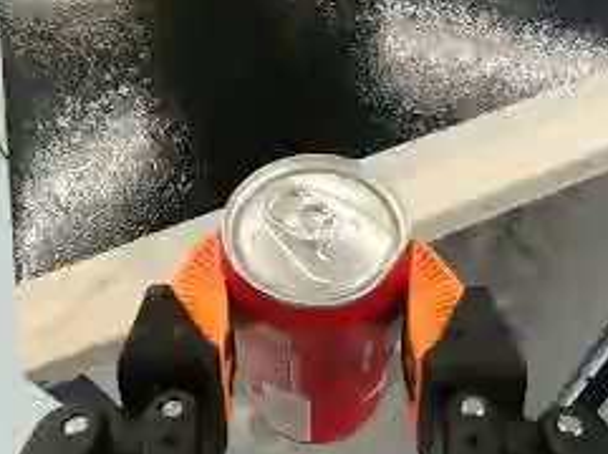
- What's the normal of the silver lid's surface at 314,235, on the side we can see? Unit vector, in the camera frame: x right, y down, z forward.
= (-0.03, -0.51, -0.86)
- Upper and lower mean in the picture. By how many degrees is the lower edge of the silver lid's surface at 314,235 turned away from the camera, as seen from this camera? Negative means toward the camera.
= -30
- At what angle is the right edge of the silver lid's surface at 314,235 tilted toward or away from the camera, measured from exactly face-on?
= 1° toward.
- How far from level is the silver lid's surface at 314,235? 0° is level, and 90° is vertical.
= 5°.
